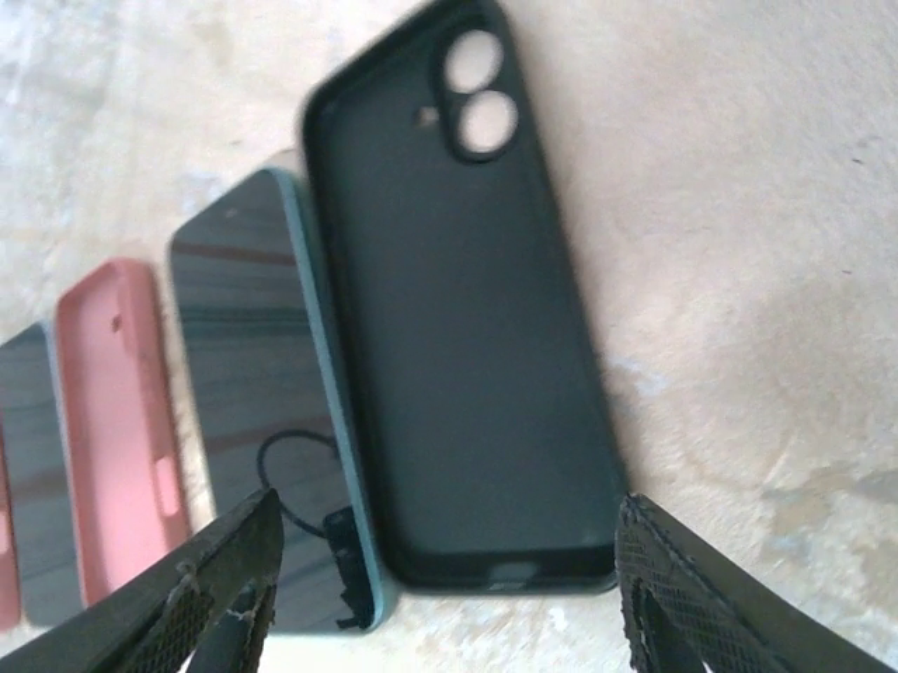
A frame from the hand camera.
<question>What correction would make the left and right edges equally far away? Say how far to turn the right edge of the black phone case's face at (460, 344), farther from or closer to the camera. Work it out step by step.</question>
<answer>Normal (right, down, forward): [-0.54, 0.00, -0.84]
Result: turn it 31° farther from the camera</answer>
